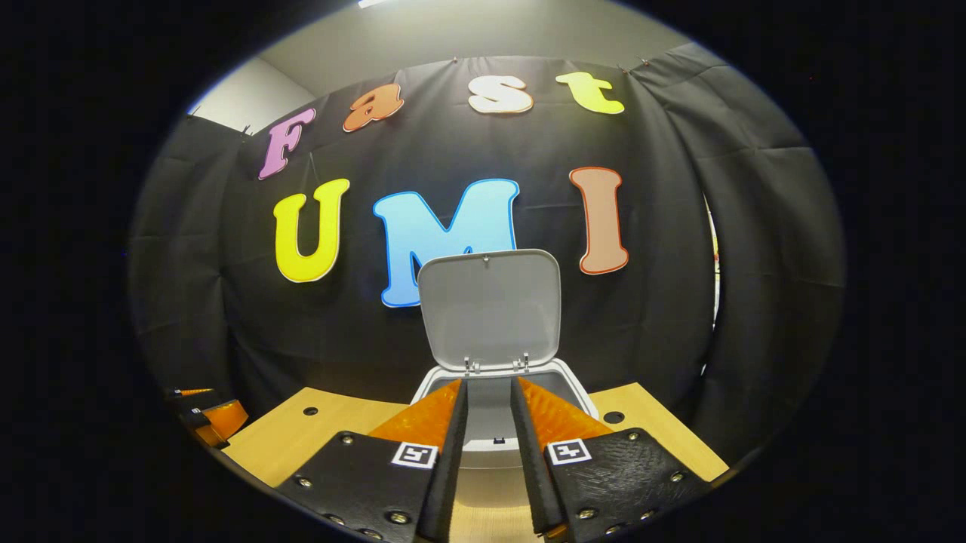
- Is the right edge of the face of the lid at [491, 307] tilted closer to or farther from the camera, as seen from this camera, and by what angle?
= 2 degrees closer.
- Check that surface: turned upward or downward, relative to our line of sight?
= Down.
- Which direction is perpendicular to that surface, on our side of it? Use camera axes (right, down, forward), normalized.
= [-0.07, 0.18, -0.98]
